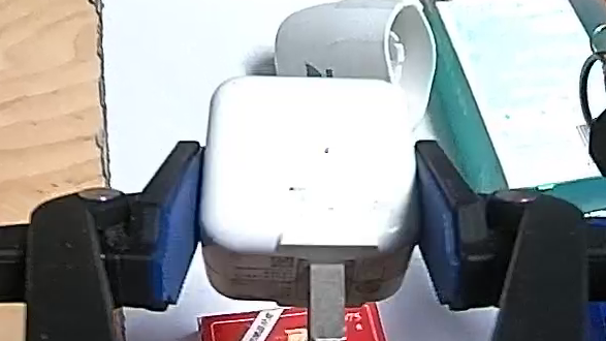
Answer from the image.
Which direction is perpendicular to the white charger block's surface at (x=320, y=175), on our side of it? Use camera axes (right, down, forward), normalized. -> [0.01, -0.58, -0.81]
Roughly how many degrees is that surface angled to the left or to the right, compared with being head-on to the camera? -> 2° to the right
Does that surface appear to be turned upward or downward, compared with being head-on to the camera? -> upward
